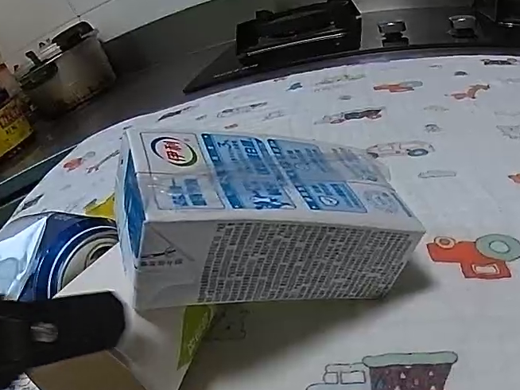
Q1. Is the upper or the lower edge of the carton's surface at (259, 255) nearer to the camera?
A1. the upper edge

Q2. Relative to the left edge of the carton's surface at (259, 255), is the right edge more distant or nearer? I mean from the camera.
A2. more distant

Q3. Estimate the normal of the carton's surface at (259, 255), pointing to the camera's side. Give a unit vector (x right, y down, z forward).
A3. (0.33, 0.54, -0.77)

